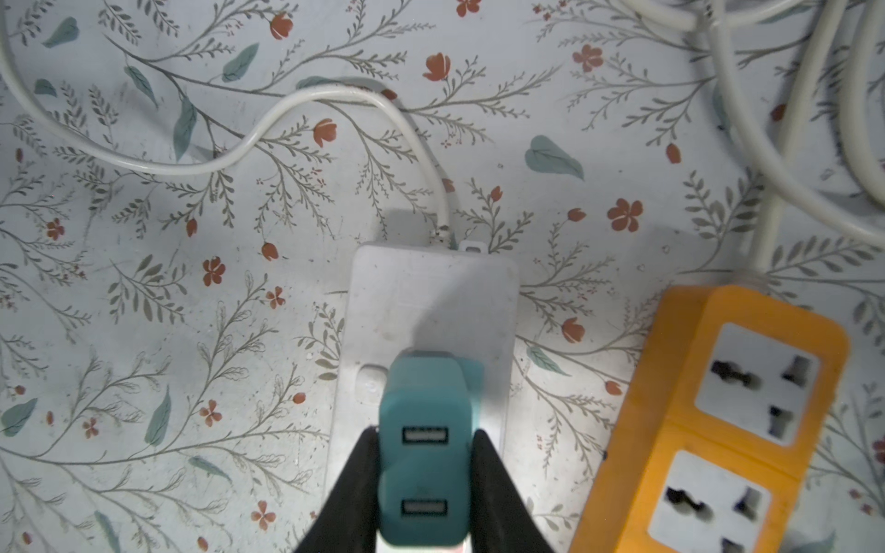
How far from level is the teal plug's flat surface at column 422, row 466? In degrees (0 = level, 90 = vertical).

9°

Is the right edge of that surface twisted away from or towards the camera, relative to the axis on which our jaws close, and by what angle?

0°

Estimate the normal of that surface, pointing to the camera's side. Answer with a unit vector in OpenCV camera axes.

x=0.05, y=-0.06, z=-1.00

